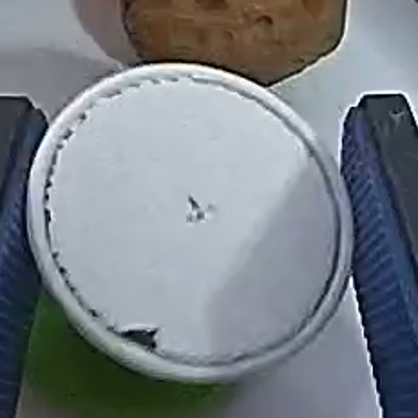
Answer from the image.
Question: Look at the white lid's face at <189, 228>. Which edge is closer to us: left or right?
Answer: Left

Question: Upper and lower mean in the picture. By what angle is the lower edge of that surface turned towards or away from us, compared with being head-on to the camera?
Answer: 17° towards

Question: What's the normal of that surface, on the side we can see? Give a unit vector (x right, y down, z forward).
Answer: x=0.18, y=-0.31, z=-0.93

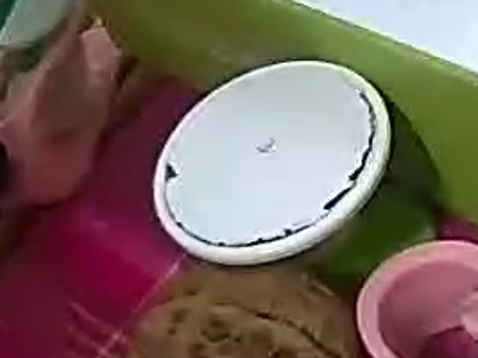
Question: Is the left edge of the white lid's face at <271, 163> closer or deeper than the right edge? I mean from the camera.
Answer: Deeper

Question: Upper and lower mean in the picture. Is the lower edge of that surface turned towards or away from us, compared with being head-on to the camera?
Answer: Towards

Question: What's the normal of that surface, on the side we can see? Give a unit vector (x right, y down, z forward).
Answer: x=-0.38, y=-0.61, z=-0.70

